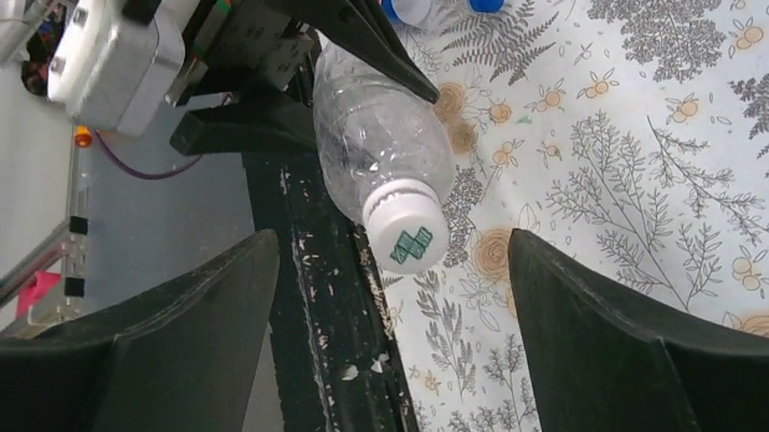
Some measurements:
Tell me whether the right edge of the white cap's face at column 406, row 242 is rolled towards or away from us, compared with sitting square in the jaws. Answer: Away from us.
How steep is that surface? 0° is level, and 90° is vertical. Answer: 62°.
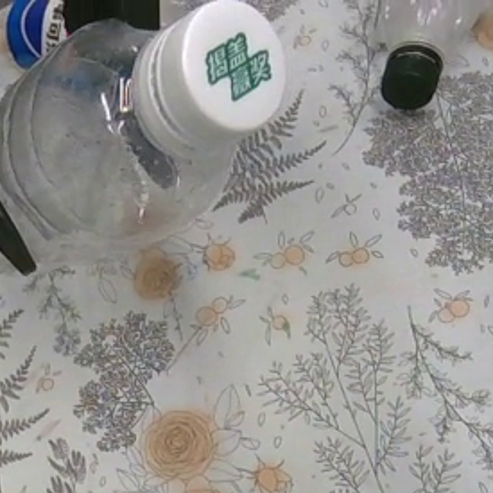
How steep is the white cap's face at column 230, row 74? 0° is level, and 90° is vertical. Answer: 48°.
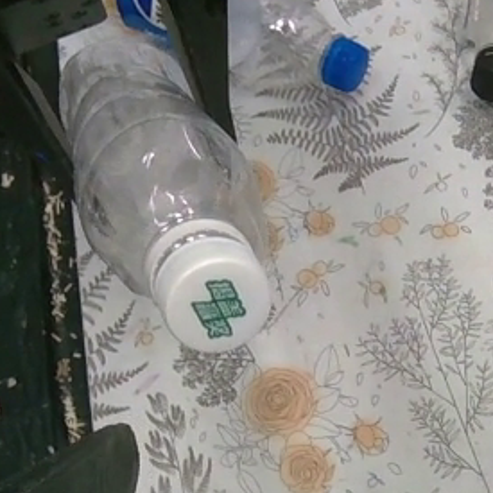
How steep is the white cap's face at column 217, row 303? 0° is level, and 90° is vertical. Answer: 60°.
